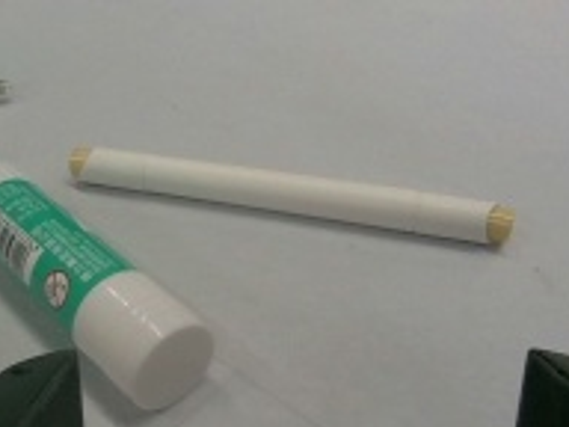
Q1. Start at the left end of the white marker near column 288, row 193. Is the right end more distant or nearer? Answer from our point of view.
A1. nearer

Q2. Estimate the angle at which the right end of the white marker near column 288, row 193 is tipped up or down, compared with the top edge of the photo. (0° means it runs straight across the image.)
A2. down by 8°

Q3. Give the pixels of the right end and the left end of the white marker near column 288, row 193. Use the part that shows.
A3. column 511, row 226 and column 69, row 162

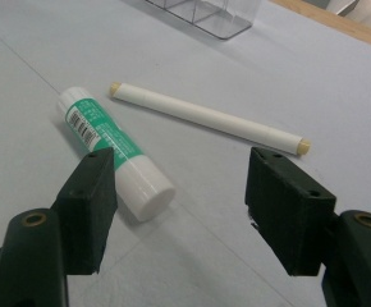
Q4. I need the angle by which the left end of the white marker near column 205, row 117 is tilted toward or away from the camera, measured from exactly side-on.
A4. away by 2°

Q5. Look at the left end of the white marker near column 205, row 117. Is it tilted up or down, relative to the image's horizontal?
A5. up

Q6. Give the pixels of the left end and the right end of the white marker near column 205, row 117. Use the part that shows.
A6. column 110, row 88 and column 308, row 148

